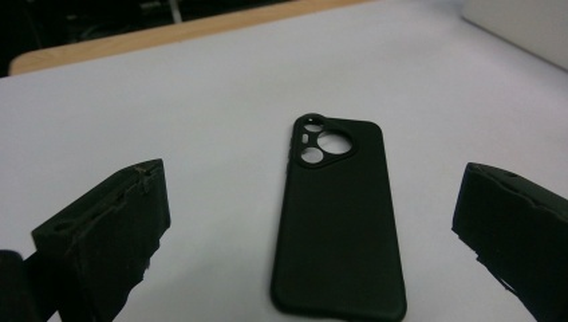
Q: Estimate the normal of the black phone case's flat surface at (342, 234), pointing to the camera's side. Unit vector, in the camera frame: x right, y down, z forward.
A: (0.02, -0.65, -0.76)
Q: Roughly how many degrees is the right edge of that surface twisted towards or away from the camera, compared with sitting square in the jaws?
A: 1° away from the camera
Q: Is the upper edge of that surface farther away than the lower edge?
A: yes
